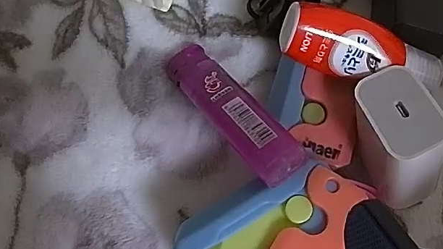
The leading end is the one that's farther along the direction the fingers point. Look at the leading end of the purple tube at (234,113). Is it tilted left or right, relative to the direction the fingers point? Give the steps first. Ends: left (174,55); right (295,172)
Axis, right to left (right, down, forward): (-0.58, -0.59, 0.57)
Fingers: (-0.15, -0.38, 0.91)
Result: Left.
